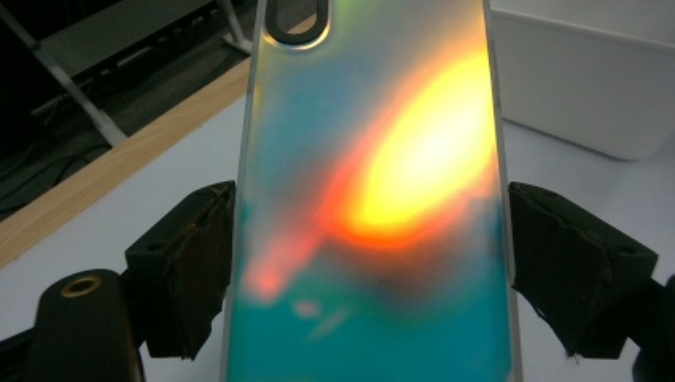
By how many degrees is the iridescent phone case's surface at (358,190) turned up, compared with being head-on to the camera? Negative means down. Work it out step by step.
Normal (right, down, forward): x=0.00, y=-0.22, z=-0.98
Result: 13
